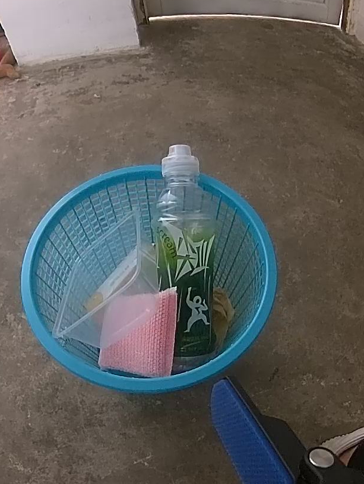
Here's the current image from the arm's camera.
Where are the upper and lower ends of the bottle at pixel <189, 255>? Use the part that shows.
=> <174, 144> and <197, 366>
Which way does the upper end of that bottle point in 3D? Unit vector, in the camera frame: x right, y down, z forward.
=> x=-0.10, y=-0.99, z=0.10
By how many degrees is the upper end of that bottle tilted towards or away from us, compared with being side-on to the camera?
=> away from us by 4°
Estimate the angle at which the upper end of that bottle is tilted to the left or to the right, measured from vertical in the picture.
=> to the left by 6°
